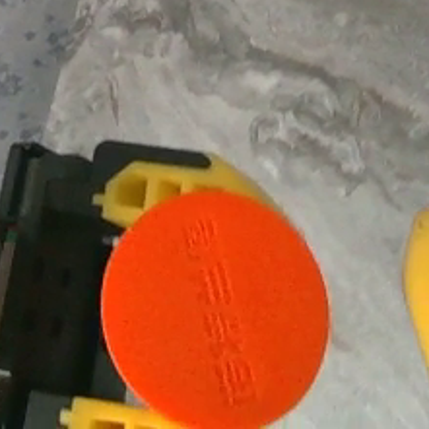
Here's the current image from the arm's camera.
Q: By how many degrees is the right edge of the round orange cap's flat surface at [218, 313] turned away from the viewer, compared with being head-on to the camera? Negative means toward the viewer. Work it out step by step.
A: Normal (right, down, forward): (0.08, -0.11, -0.99)
Result: 5
